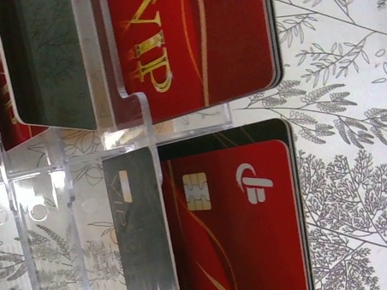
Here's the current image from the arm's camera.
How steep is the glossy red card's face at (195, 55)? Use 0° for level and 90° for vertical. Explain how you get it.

Normal (right, down, forward): [-0.54, 0.09, -0.84]
Up: [0.31, -0.08, -0.95]
Result: 52 degrees

